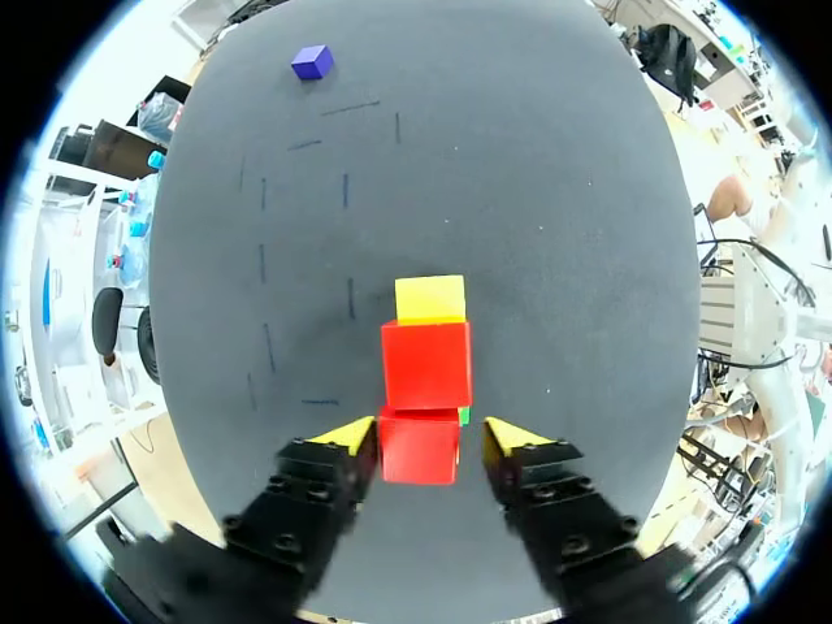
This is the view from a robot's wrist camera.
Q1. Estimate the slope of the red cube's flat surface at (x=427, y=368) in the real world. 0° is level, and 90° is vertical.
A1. 2 degrees

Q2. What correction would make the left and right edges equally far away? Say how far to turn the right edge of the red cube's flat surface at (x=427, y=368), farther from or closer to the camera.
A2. turn it farther from the camera by 2 degrees

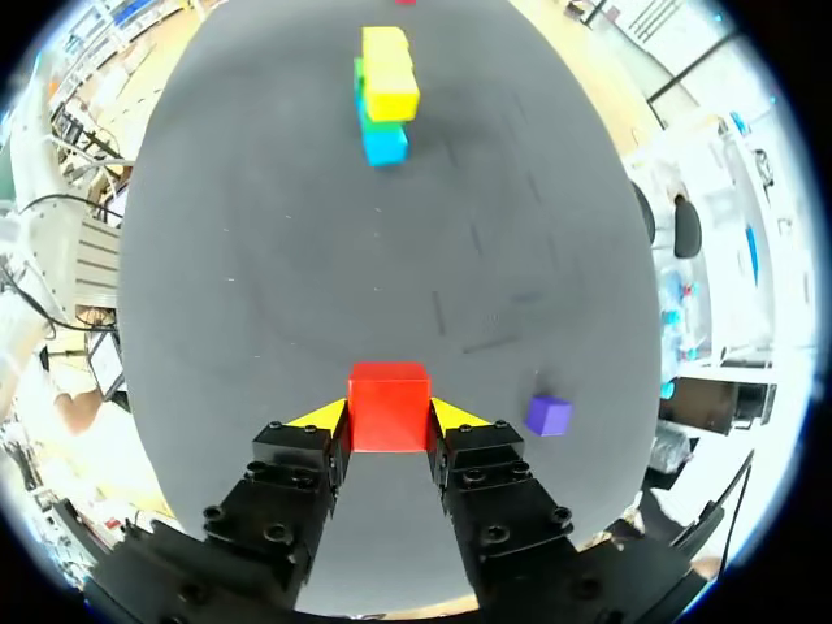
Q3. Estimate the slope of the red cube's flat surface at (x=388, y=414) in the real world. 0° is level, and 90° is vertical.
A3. 4 degrees

